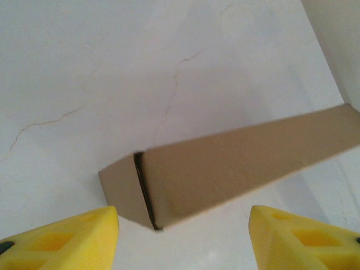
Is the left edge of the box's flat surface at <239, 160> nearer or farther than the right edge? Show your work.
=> Normal (right, down, forward): (0.32, -0.60, -0.73)
Result: nearer
